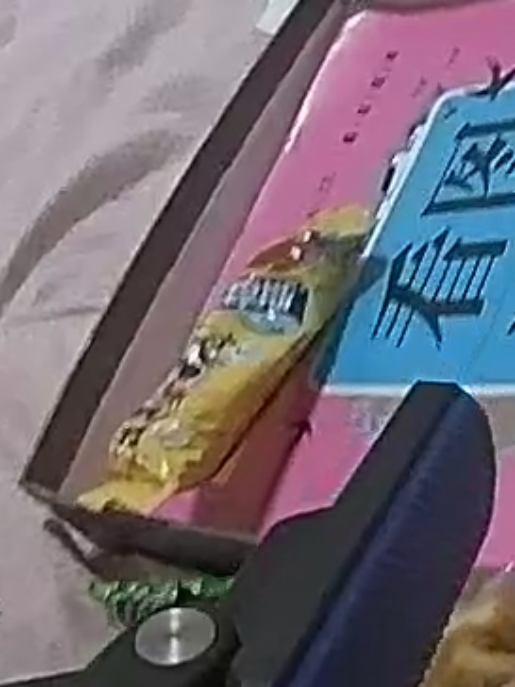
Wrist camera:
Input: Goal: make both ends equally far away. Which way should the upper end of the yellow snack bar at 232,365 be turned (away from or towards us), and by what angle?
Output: Turn it towards us by 30 degrees
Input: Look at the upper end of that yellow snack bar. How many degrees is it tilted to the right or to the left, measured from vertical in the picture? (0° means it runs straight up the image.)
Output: To the right by 39 degrees
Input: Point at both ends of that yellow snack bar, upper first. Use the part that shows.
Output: 364,207 and 108,525
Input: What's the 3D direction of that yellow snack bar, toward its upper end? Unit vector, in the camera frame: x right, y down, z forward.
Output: (0.56, -0.65, 0.51)
